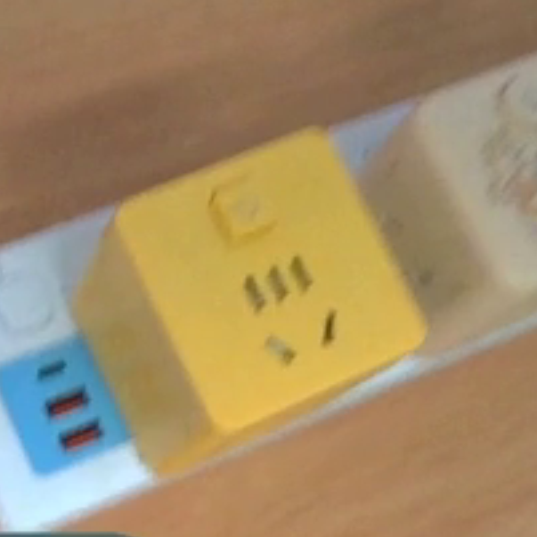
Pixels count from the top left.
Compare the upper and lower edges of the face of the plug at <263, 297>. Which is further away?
upper
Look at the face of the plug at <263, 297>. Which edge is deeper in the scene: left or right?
right
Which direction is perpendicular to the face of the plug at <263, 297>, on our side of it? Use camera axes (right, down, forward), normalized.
(0.36, -0.35, -0.87)
